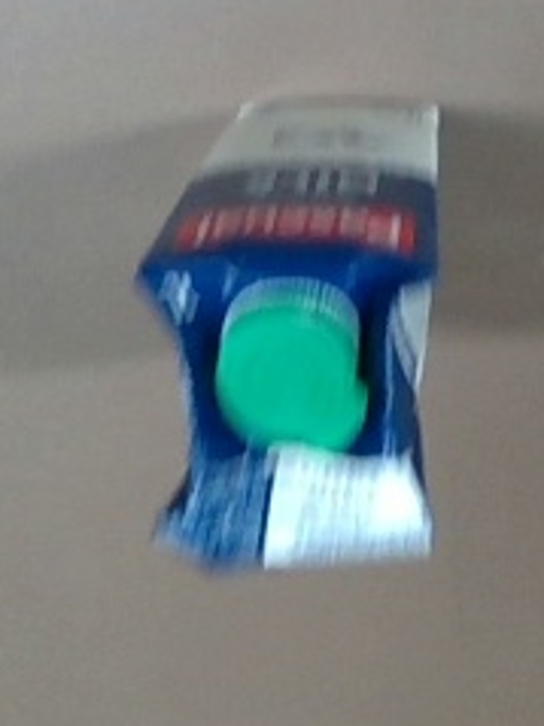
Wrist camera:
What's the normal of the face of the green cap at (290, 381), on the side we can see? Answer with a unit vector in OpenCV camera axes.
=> x=-0.14, y=0.33, z=-0.93
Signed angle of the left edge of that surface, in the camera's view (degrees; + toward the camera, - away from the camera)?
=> -8
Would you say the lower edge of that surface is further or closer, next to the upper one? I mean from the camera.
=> Further
